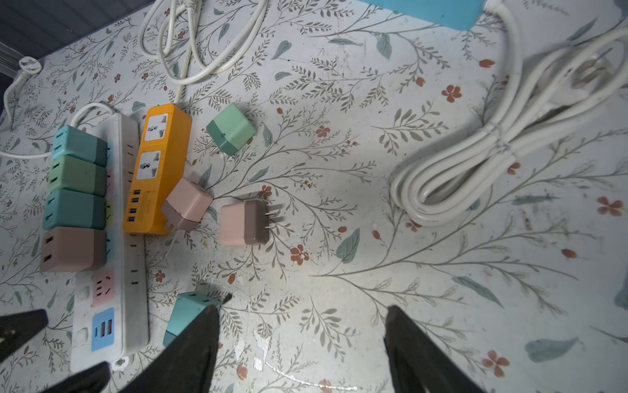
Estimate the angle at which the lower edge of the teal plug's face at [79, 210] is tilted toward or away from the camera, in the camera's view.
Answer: Toward by 25°
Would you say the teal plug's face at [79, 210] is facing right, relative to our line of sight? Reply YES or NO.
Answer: YES
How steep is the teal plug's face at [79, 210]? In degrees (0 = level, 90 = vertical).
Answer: 90°
